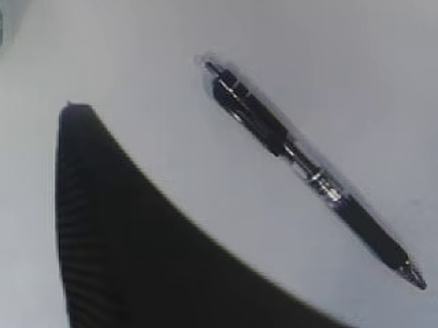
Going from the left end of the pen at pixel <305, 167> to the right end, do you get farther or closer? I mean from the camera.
farther
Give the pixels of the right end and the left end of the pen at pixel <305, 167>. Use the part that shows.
<426, 287> and <202, 65>
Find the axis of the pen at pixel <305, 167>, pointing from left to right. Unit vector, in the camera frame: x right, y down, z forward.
x=0.68, y=0.70, z=0.22
